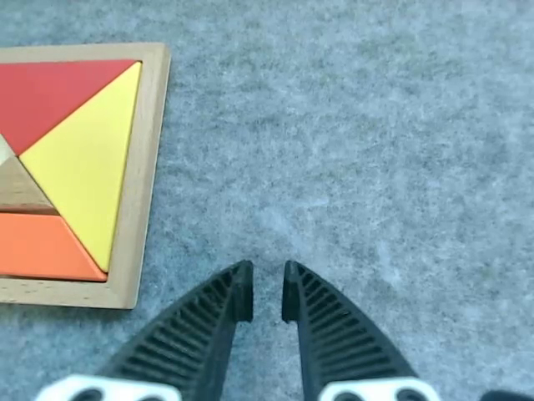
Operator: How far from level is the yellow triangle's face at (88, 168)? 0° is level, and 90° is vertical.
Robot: 1°
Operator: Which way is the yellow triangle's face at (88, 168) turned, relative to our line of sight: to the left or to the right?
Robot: left
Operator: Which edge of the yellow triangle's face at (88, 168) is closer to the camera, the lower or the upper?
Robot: lower
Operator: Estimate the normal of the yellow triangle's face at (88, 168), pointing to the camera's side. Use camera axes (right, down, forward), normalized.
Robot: x=-0.10, y=-0.29, z=-0.95
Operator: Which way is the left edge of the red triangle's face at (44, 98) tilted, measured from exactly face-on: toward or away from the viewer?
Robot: away
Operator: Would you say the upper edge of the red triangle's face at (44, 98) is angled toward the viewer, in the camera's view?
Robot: no
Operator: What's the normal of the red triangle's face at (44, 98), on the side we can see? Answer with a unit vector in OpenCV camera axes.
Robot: x=-0.12, y=-0.30, z=-0.95
